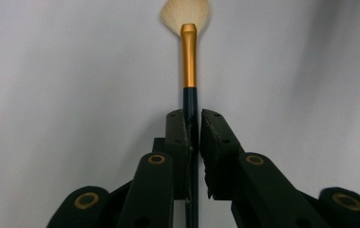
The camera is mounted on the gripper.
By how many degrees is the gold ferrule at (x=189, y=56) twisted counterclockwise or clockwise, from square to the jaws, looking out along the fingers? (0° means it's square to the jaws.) 1 degree counterclockwise.
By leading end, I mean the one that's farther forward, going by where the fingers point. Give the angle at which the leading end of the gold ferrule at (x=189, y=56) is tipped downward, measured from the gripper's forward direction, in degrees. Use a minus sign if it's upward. -69
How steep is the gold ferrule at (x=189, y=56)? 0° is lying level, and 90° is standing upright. 3 degrees.
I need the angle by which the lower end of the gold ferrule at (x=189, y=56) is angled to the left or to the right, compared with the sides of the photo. 1 degree to the right.
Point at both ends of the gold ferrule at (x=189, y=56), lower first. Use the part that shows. (x=190, y=87) and (x=188, y=24)
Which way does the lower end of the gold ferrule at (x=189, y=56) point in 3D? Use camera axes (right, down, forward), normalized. (0.02, 1.00, -0.05)
